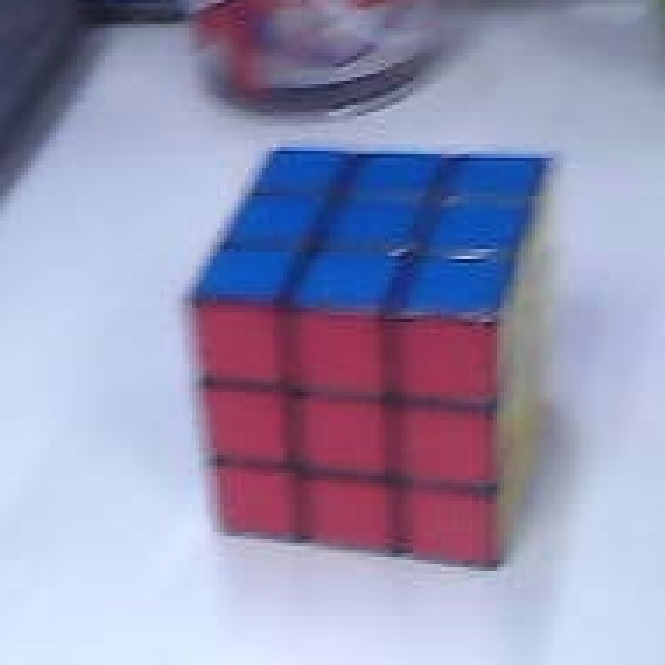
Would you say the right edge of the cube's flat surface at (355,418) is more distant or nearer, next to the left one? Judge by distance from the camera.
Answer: Nearer
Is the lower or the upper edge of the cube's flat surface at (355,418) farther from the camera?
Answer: The lower edge
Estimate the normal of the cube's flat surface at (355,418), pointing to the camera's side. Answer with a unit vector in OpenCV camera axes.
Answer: (-0.24, 0.56, -0.79)
